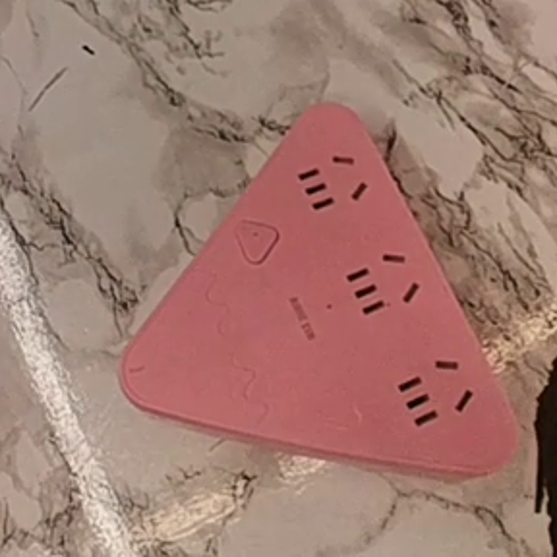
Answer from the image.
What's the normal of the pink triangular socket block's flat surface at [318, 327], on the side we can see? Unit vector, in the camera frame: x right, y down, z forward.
x=0.05, y=-0.31, z=-0.95

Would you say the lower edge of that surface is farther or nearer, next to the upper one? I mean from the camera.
Nearer

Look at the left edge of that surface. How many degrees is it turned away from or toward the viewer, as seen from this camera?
6° toward the viewer

